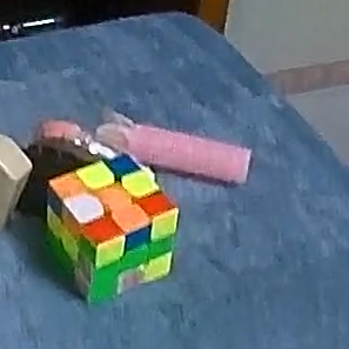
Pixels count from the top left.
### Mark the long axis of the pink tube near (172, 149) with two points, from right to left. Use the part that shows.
(248, 171) and (97, 129)

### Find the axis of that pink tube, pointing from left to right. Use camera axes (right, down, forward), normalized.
(0.96, 0.26, 0.07)

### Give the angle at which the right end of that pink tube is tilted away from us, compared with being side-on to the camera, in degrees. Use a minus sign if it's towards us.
4

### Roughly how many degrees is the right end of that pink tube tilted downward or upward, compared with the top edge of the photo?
16 degrees downward

